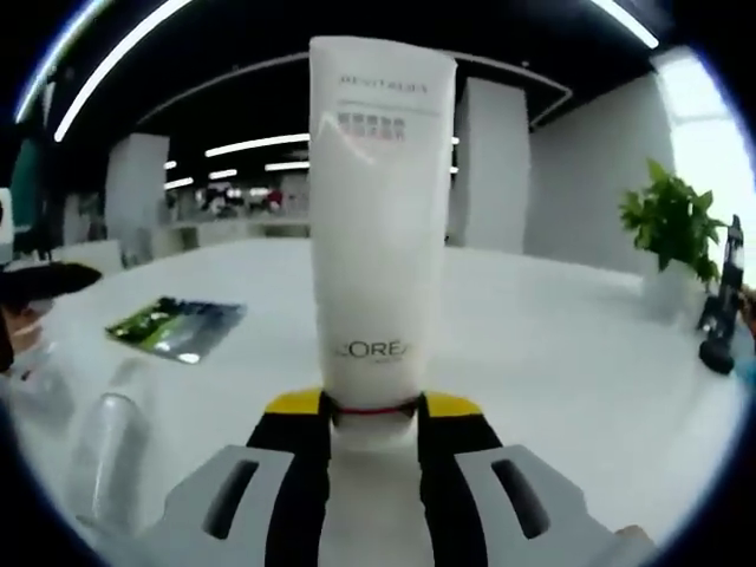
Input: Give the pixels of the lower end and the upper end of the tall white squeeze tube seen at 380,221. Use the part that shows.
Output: 374,412 and 385,34
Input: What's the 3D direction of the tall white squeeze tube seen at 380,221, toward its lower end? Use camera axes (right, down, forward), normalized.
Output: x=-0.03, y=0.97, z=0.25
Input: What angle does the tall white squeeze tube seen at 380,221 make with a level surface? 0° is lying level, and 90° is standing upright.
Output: 88°
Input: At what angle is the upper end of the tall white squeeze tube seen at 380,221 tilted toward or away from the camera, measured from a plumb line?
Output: 2° away from the camera
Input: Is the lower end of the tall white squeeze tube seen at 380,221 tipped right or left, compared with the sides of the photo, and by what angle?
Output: 2° left
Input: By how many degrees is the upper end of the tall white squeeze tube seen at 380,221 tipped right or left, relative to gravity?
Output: 1° left
